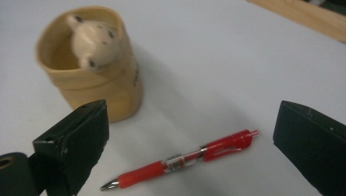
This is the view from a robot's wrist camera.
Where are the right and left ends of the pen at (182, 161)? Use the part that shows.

(260, 135) and (100, 188)

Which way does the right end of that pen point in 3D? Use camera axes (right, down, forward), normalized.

(0.95, -0.26, 0.14)

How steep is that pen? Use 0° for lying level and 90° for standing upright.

1°.

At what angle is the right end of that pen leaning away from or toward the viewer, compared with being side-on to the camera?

6° away.

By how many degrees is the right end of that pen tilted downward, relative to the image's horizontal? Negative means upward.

-18

